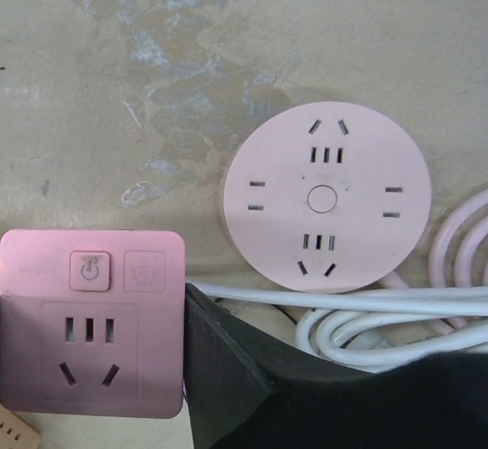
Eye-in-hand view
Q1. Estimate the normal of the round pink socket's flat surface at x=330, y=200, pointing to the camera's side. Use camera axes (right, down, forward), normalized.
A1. x=0.15, y=0.06, z=-0.99

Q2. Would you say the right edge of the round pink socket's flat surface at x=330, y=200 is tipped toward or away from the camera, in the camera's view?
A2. away from the camera

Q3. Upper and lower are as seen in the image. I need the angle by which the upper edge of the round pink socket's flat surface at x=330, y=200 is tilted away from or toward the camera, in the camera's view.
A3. 0 degrees

